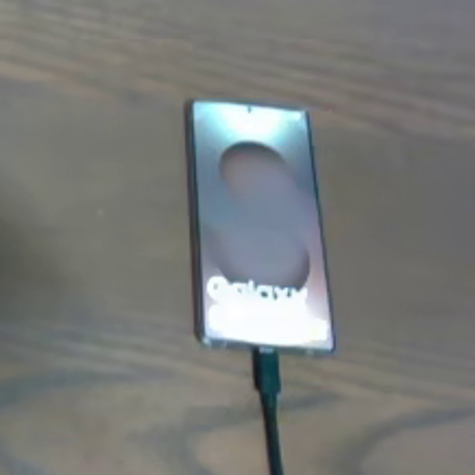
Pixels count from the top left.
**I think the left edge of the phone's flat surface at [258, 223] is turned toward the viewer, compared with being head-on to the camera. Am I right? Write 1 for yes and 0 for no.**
1

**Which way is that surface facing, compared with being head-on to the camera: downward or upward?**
Up

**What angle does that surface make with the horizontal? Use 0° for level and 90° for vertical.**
2°

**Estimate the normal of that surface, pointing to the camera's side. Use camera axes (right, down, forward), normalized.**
x=0.42, y=-0.45, z=-0.79

